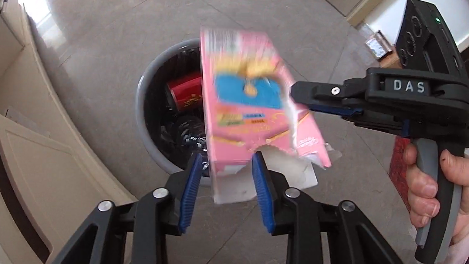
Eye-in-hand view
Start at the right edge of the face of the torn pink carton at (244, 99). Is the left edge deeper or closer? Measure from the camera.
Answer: closer
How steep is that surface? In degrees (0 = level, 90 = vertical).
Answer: 8°
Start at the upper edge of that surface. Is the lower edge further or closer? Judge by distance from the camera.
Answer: closer
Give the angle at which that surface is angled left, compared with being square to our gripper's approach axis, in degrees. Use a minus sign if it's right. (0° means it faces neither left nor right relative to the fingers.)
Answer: -13
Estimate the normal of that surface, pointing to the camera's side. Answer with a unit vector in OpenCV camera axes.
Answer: x=0.21, y=-0.36, z=-0.91
